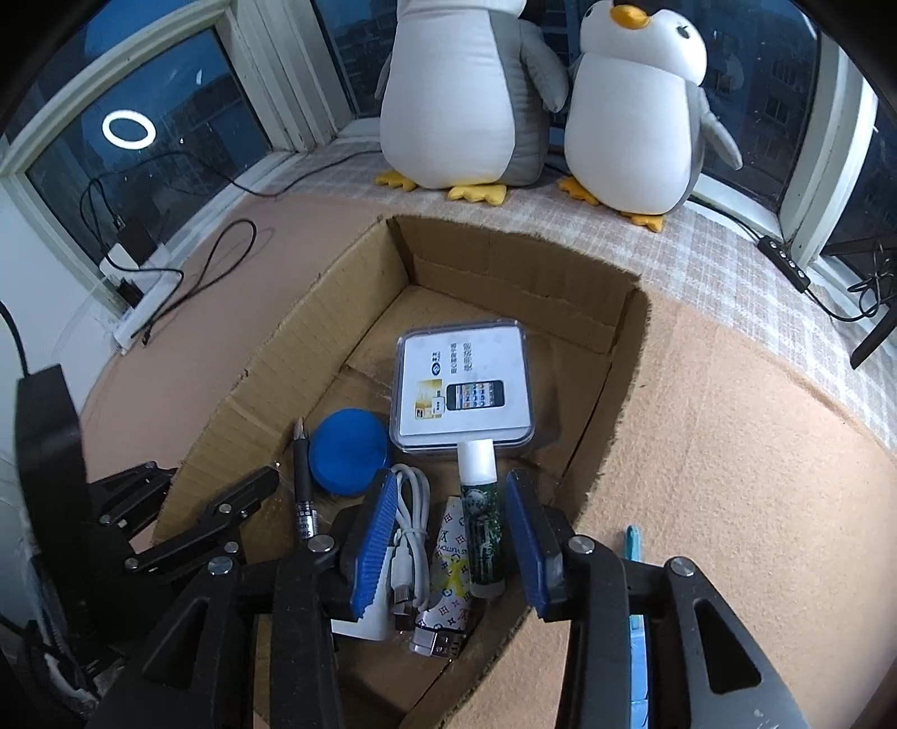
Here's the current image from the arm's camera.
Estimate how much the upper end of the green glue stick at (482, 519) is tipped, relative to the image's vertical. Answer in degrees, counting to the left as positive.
6

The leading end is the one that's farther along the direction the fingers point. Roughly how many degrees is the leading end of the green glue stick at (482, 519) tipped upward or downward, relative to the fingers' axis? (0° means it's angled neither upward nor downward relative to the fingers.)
up by 65 deg

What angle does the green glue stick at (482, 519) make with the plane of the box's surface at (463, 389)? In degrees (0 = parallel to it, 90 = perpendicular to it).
16 deg

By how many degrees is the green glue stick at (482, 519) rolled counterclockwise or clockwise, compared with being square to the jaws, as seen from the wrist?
CCW by 7 deg

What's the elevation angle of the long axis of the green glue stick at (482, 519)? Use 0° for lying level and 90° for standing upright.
18 deg

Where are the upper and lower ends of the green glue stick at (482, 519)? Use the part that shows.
(473, 440) and (489, 598)

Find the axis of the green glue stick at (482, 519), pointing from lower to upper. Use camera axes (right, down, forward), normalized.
[-0.10, -0.96, 0.24]

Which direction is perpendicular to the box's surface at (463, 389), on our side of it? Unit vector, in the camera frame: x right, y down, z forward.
[-0.21, -0.48, -0.85]

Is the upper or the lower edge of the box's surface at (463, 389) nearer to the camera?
lower

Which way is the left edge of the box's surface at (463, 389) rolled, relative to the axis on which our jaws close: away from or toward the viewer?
away

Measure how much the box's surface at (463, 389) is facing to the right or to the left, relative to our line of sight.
left by 11 deg

